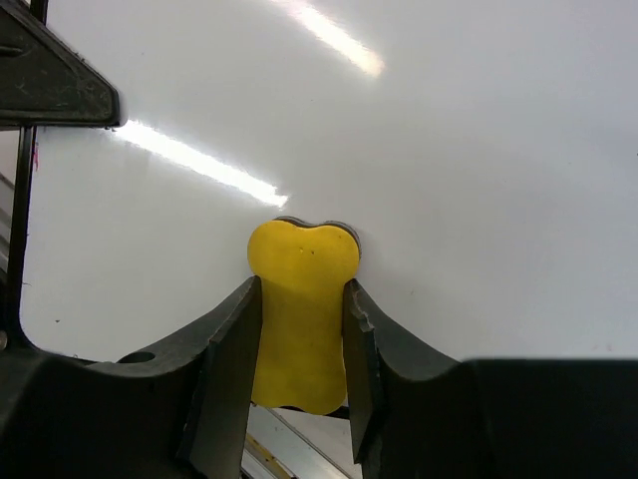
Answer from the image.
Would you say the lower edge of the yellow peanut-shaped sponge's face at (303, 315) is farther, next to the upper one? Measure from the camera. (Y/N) Y
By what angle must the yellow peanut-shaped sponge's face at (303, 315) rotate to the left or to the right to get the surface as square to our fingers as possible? Turn it 7° right
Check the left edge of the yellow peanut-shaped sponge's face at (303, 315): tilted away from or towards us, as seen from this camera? Away
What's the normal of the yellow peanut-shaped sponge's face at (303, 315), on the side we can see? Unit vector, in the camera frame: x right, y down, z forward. [-0.10, 0.24, -0.97]
